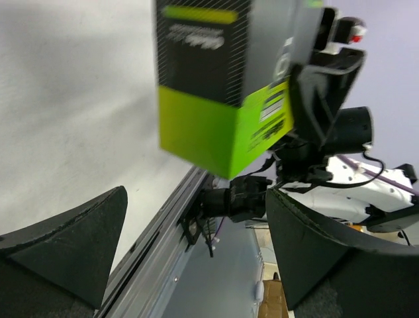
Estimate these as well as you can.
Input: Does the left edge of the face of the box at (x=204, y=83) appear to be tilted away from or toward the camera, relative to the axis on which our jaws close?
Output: Away from the camera
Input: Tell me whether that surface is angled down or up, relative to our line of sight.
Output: Down
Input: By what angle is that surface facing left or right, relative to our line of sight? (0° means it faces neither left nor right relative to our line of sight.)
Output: Left by 29°
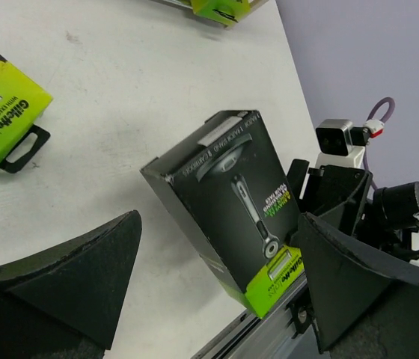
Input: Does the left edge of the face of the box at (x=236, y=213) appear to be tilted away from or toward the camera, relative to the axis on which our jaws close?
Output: Toward the camera
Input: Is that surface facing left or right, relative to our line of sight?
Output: Right
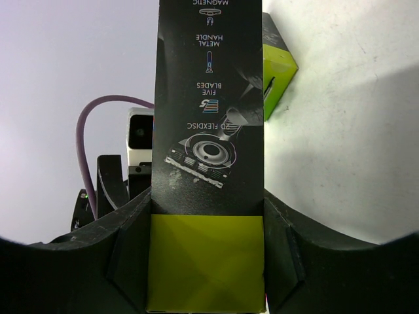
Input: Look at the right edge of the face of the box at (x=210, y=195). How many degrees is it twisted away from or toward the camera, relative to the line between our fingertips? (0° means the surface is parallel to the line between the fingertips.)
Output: Toward the camera by 2°
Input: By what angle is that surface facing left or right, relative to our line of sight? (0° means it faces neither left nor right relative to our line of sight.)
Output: Left by 1°
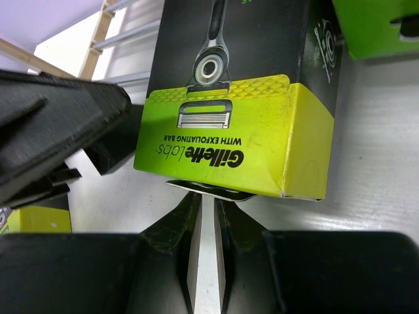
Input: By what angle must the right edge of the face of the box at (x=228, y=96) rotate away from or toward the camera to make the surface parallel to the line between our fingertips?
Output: Turn it away from the camera by 39°
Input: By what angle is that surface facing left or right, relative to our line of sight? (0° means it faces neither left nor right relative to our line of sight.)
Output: Left by 37°
